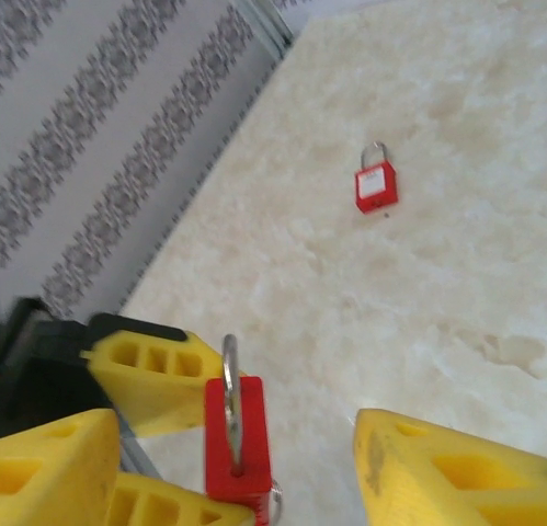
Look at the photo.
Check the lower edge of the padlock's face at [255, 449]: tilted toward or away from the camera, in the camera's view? toward
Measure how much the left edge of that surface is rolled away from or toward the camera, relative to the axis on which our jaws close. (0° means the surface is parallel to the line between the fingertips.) 1 deg toward
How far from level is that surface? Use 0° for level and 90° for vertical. 41 deg
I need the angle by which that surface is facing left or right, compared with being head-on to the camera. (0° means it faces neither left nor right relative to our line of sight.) 3 deg right
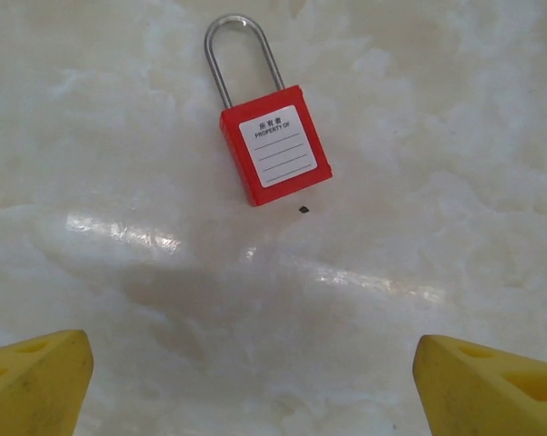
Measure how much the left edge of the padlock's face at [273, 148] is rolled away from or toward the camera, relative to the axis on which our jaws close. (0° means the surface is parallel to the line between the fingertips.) 8 deg toward
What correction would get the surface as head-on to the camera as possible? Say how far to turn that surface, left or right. turn it 12 deg left
